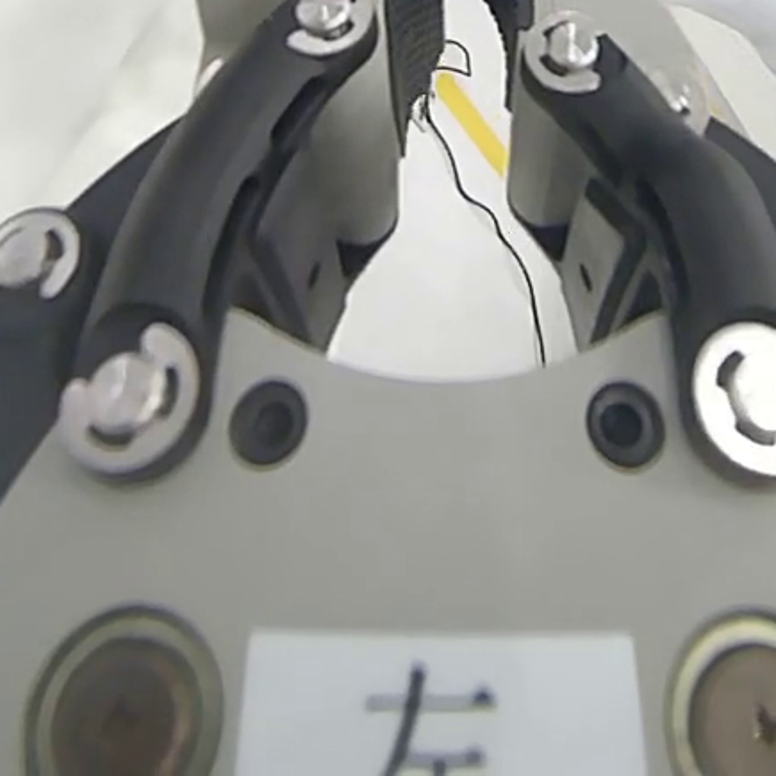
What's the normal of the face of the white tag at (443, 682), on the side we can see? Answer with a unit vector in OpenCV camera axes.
x=-0.02, y=-0.41, z=-0.91
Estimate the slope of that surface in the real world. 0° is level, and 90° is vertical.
58°
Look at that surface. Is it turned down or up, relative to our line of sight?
up
